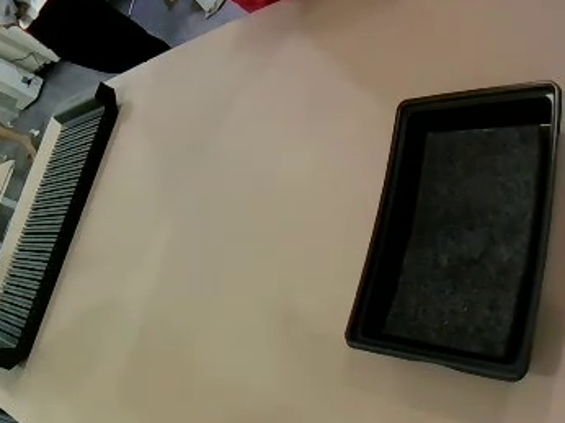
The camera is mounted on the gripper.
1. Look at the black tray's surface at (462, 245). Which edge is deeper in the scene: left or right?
Left
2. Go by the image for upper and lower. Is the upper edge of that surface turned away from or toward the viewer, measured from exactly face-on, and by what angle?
Away by 27°
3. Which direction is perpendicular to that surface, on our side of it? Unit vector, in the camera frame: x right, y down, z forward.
x=-0.67, y=-0.42, z=-0.61
